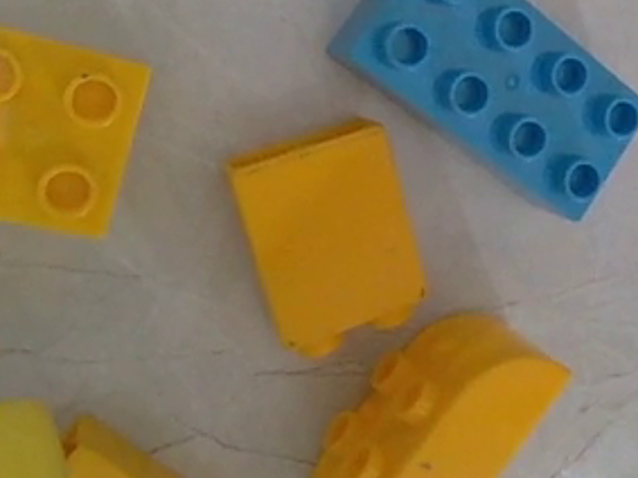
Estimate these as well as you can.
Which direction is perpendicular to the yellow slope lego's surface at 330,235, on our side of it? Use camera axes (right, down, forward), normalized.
x=0.21, y=0.22, z=-0.95
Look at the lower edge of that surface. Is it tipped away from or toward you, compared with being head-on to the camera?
away from me
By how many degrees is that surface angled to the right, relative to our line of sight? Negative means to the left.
13
